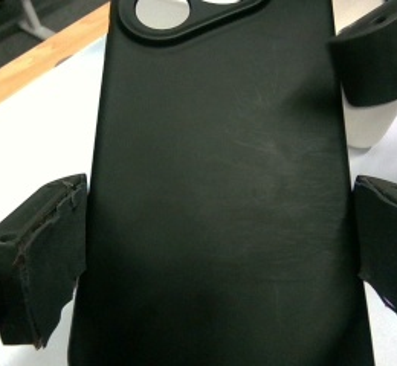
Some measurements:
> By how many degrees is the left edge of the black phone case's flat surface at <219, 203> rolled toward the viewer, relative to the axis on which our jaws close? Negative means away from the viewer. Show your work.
Normal (right, down, forward): [0.06, -0.22, -0.97]
Line between the fingertips: [1.00, 0.01, 0.03]
Result: 2
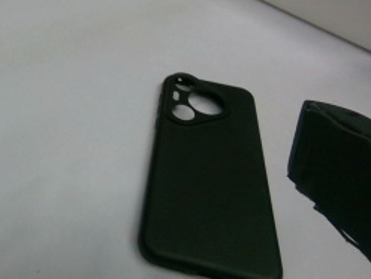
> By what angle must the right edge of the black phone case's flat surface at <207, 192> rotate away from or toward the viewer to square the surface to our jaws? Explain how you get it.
Normal (right, down, forward): [0.25, -0.65, -0.71]
Line between the fingertips: [0.97, -0.01, 0.25]
Result: turn it toward the viewer by 4°
